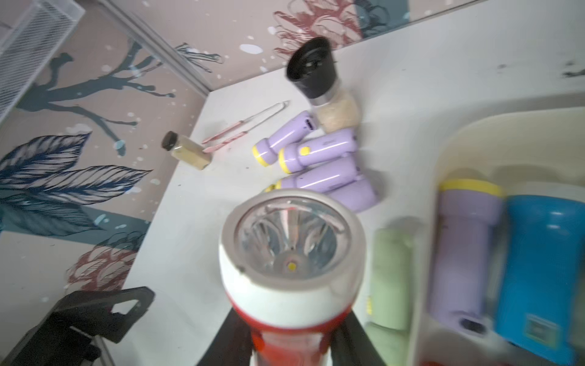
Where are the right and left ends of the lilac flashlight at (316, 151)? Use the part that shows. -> (356, 137) and (279, 163)
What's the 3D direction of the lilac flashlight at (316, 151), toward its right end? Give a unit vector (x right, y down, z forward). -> (0.85, -0.22, -0.48)
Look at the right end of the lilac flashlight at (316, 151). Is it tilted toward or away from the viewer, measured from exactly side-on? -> Toward.
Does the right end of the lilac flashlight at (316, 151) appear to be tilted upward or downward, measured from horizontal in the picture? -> Up.
